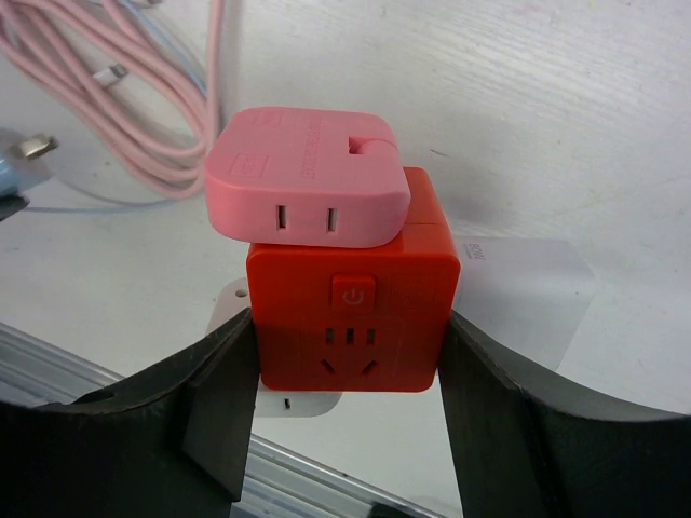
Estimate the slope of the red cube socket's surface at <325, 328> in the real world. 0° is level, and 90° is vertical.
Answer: 18 deg
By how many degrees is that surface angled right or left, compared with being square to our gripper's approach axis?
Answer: Right by 2 deg
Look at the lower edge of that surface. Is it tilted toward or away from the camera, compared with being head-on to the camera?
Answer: Away from the camera
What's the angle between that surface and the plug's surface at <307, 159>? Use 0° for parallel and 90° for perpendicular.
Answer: 84 deg
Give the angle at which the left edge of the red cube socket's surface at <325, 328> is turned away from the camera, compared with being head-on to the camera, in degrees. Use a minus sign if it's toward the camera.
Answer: 2
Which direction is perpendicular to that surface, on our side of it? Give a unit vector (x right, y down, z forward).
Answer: (0.01, 0.55, -0.83)
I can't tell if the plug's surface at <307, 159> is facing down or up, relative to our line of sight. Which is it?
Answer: Up
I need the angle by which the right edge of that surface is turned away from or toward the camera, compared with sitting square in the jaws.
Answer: Away from the camera by 5 deg
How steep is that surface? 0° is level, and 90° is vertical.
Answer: 73 deg
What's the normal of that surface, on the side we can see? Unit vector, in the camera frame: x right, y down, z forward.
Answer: (0.07, -0.77, -0.64)
